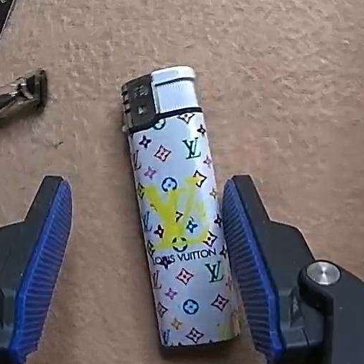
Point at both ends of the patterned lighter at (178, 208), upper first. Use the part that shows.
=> (151, 70) and (203, 344)
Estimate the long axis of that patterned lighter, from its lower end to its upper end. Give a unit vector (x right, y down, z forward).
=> [-0.19, -0.98, 0.01]
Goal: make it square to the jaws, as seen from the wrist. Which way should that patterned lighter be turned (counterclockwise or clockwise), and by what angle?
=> turn it CW by 12°
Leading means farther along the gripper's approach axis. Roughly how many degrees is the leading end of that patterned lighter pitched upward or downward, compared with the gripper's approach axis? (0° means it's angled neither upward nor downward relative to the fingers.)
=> up by 60°
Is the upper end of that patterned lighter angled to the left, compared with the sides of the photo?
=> yep
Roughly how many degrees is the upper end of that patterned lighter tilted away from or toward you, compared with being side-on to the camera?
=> toward by 3°
